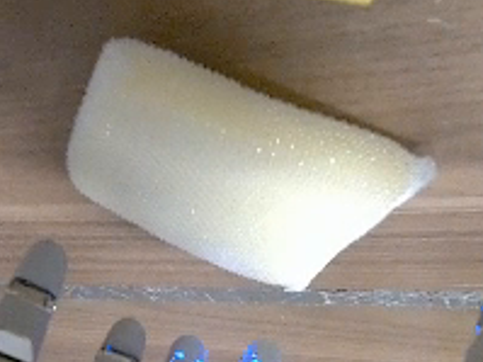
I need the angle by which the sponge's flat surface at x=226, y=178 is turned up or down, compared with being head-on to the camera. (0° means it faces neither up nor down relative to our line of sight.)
down by 50°
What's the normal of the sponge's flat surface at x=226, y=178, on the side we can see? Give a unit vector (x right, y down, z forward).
x=-0.10, y=0.76, z=-0.64
